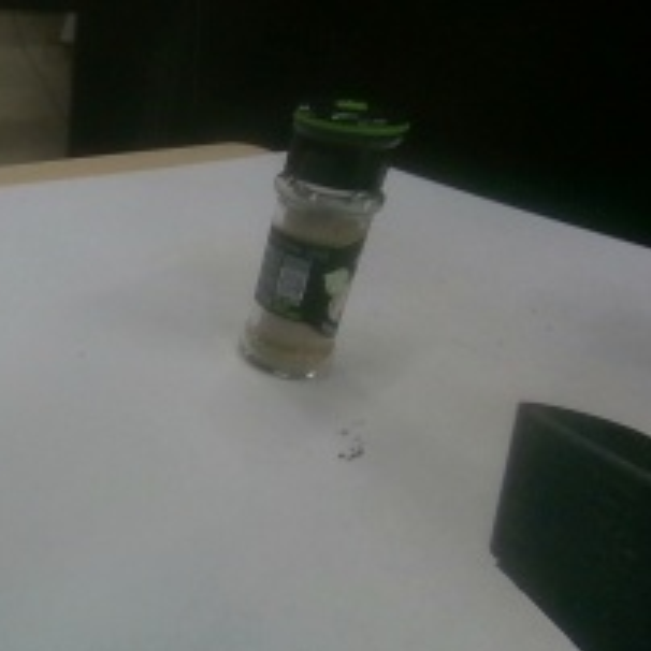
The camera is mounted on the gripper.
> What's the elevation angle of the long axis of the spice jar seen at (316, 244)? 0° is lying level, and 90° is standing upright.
87 degrees
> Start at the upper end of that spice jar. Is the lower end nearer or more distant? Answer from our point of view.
more distant
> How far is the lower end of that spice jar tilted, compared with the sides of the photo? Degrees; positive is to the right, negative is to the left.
-14
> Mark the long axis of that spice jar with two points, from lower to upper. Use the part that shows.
(282, 376) and (353, 100)
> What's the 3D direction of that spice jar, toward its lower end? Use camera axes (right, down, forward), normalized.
[-0.23, 0.88, 0.41]
